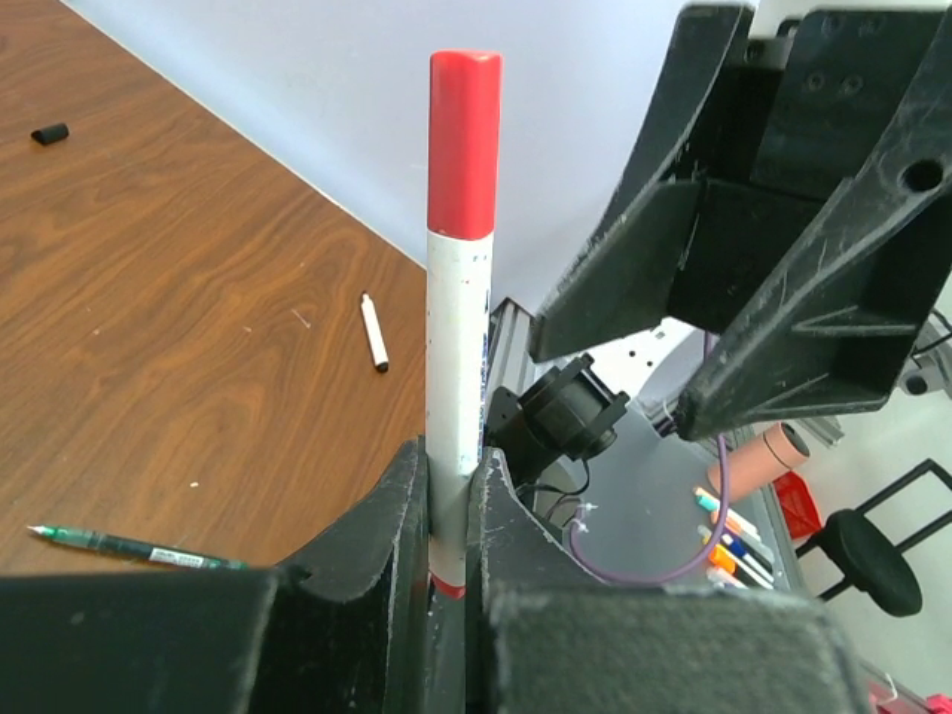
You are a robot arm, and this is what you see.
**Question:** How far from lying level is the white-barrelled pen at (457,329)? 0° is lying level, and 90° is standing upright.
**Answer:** 54°

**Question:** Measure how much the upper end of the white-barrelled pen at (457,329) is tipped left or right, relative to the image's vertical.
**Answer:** Right by 2°

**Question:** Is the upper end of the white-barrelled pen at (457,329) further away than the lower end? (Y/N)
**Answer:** N

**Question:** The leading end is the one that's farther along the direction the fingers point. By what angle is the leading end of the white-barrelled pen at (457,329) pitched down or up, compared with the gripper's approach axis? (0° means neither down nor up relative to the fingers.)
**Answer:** Up by 66°

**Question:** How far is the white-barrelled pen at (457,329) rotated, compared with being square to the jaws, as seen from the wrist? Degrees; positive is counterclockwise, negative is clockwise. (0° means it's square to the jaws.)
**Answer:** -3

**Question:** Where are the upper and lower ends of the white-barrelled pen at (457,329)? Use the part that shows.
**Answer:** (468,51) and (447,595)

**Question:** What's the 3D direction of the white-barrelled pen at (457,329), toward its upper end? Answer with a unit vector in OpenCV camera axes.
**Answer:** (0.05, -0.91, -0.40)

